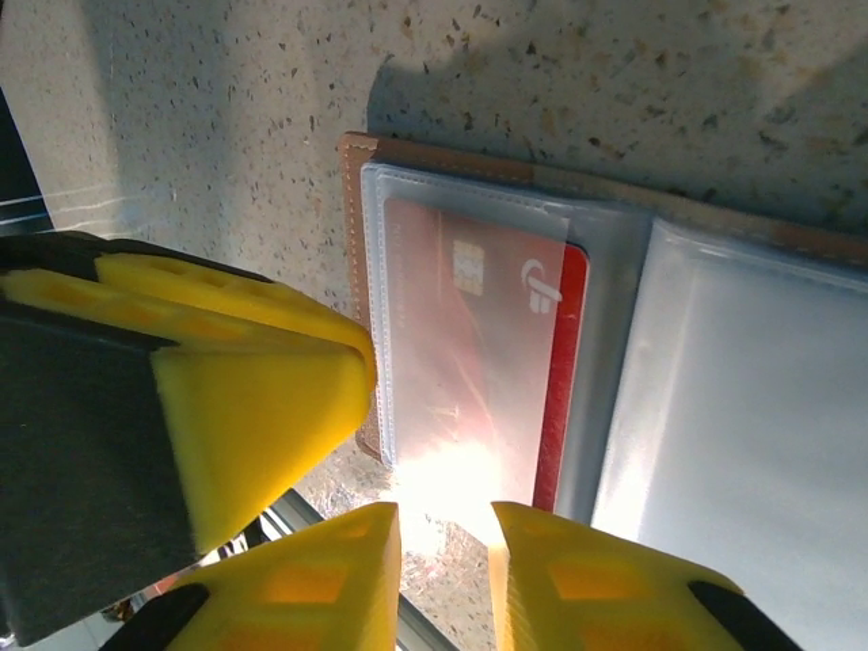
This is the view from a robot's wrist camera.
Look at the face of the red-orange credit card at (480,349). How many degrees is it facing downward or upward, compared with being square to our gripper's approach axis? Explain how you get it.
Normal (right, down, forward): x=-0.72, y=0.34, z=-0.61
Fingers: x=0.01, y=-0.43, z=0.90
Result: Downward by 3°.

